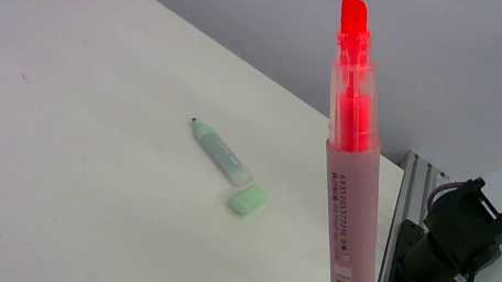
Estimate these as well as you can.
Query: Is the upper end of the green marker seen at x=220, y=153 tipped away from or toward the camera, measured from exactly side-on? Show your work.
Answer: Ends: upper x=192, y=119; lower x=247, y=184
Axis, lower to upper (right, down, forward): (-0.57, -0.67, 0.47)
Result: Away from the camera
